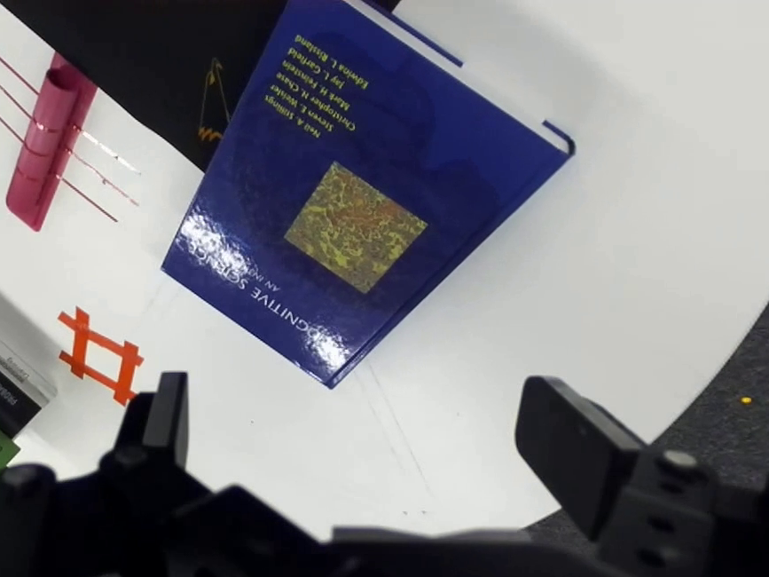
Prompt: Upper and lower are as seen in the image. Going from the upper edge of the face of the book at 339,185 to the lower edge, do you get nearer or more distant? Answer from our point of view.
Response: More distant

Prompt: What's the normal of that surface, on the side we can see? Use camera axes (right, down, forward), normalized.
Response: x=-0.21, y=0.54, z=-0.82

